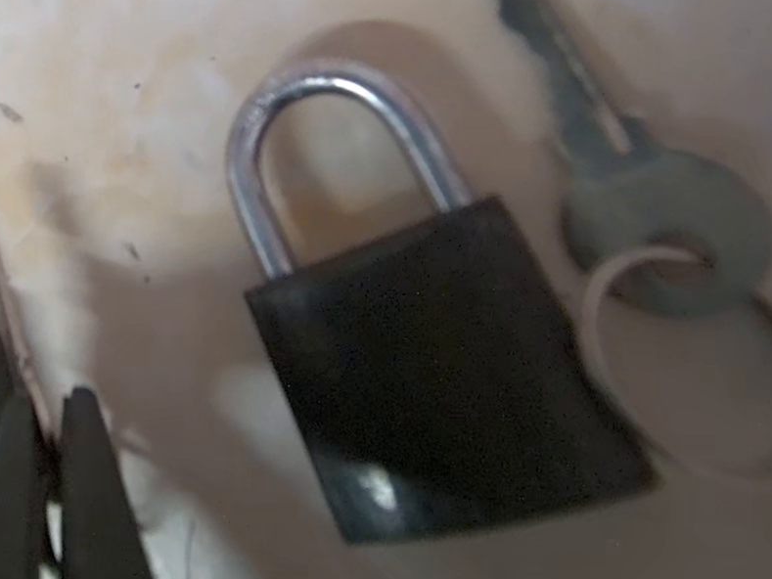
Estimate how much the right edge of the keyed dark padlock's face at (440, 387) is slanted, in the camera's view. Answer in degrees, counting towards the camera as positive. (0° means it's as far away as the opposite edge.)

7

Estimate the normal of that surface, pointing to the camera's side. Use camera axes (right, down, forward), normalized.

x=-0.17, y=0.07, z=-0.98

